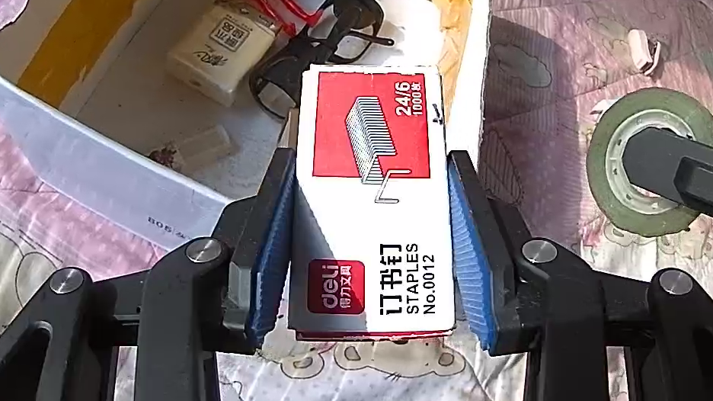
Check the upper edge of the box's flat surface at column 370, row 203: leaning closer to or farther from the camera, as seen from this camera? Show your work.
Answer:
Normal (right, down, forward): [0.01, -0.25, -0.97]
Result: Farther
